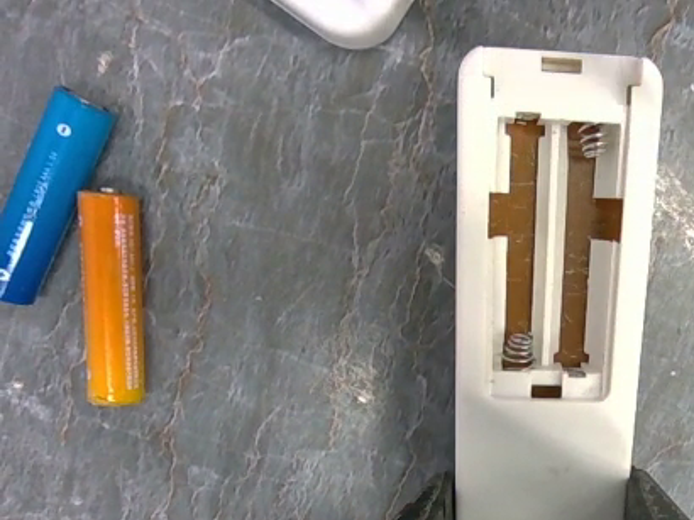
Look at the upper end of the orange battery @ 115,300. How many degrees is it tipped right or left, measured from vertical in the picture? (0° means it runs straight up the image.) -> 0 degrees.
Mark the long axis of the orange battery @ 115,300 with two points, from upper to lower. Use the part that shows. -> 114,191 and 115,405
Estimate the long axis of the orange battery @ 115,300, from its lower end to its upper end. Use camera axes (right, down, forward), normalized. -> x=0.10, y=-0.99, z=-0.05
